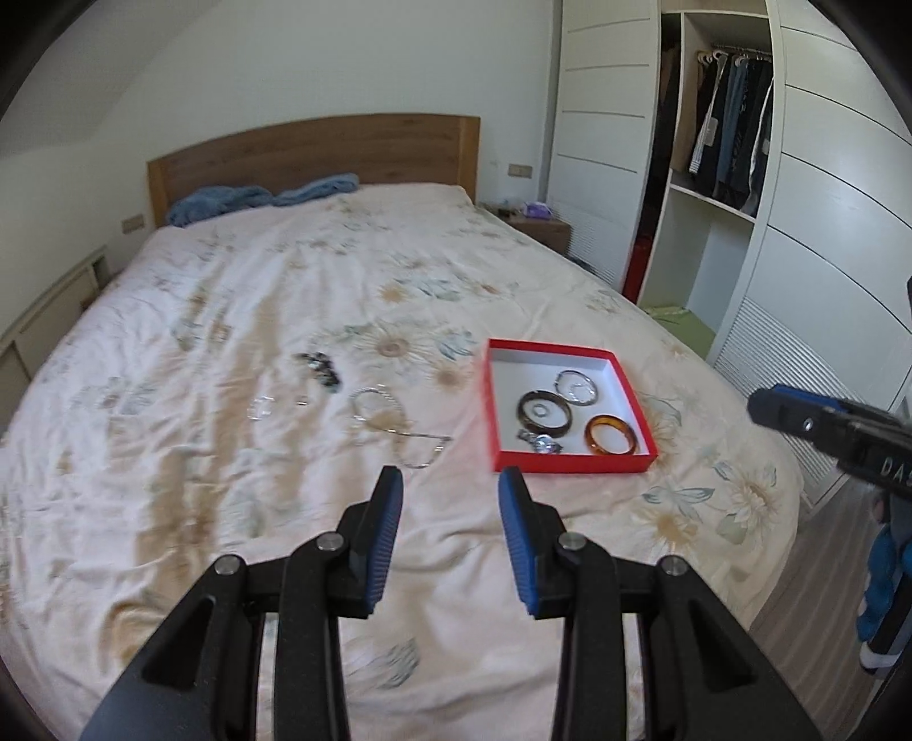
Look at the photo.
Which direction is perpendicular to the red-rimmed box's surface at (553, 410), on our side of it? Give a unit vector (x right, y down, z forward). x=0.08, y=-0.76, z=-0.64
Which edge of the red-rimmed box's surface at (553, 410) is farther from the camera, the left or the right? right
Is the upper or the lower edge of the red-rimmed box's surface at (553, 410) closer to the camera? lower
